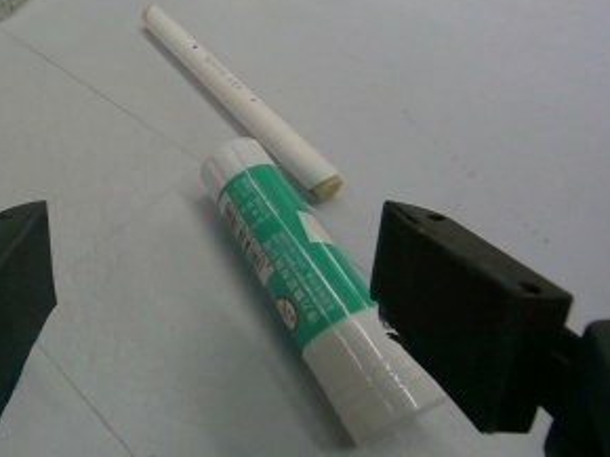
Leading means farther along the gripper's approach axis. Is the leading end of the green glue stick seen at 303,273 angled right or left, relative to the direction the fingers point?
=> Left
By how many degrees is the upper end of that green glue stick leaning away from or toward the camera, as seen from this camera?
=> Away by 21°
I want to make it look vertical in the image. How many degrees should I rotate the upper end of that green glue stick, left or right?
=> Turn it right by 31°
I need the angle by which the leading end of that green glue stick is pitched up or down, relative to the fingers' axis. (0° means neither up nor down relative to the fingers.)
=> Up by 35°
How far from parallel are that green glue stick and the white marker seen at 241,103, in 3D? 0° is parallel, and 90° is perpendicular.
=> 10°
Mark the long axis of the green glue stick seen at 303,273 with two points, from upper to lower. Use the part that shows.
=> 225,144 and 395,426
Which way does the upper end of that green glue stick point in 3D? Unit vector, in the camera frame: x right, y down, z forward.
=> x=-0.48, y=-0.78, z=0.40
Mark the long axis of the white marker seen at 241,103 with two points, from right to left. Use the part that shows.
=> 335,193 and 145,11
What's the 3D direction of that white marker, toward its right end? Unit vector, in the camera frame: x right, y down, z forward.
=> x=0.62, y=0.70, z=-0.35
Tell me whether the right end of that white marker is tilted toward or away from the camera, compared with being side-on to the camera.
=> Toward
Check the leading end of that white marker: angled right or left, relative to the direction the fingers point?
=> Left
